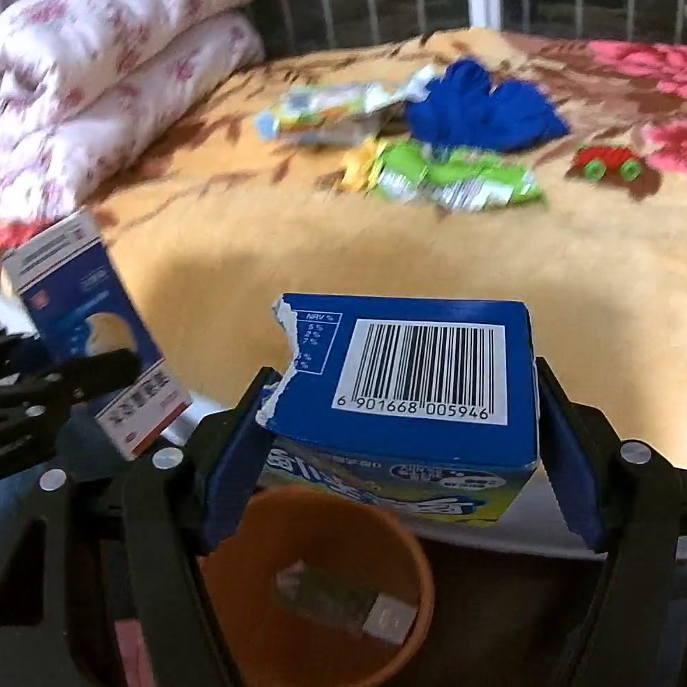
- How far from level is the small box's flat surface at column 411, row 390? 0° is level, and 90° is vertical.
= 2°
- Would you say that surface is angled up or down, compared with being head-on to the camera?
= Up
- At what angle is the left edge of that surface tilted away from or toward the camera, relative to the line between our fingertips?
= 5° away
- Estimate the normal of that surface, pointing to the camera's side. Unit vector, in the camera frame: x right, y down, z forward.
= x=-0.19, y=-0.59, z=-0.78
